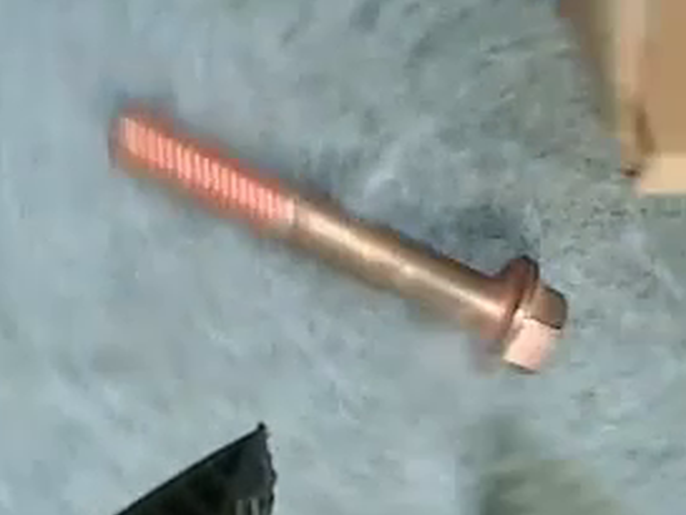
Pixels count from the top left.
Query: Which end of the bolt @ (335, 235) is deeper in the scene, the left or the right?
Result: the right end
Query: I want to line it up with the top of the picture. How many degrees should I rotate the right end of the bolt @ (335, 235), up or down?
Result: turn it 25° up
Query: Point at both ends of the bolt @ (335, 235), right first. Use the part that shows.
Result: (558, 340) and (108, 128)
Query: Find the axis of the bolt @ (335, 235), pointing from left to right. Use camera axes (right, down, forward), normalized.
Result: [0.90, 0.42, 0.15]
